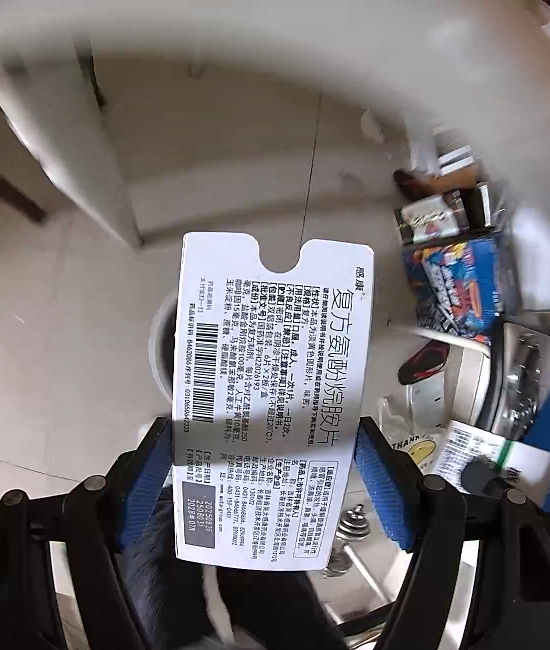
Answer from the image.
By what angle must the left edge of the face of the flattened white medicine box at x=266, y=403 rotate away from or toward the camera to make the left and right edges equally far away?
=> Turn it away from the camera by 1 deg
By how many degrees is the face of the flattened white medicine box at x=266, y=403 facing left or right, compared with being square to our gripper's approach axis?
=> Left by 1 deg
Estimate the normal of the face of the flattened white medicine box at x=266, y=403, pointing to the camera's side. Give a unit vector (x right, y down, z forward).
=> (0.04, -0.02, -1.00)
